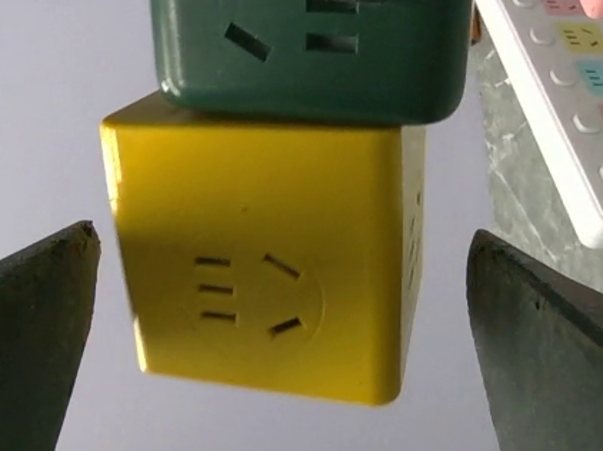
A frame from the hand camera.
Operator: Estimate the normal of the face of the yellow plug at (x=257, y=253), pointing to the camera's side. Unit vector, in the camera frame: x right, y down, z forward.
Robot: (-0.25, 0.42, -0.87)
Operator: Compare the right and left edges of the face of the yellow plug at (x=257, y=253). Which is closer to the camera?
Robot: The right edge
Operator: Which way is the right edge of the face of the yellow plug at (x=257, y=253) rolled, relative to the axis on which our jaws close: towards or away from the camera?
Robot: Towards the camera
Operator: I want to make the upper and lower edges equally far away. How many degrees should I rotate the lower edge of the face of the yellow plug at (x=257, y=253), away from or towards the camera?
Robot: Turn it 29 degrees towards the camera
